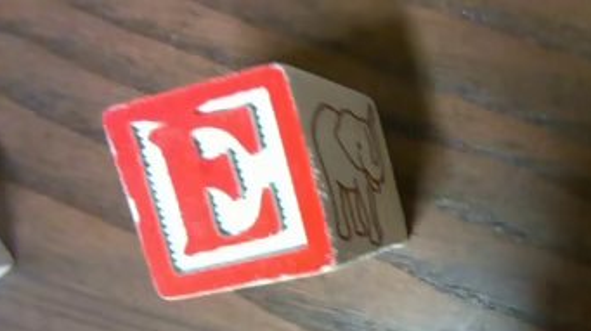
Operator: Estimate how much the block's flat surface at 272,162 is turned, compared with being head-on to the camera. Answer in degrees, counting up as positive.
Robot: 2
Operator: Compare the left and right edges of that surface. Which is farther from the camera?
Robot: Left.
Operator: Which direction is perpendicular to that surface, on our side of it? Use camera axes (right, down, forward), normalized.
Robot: (-0.49, -0.03, -0.87)
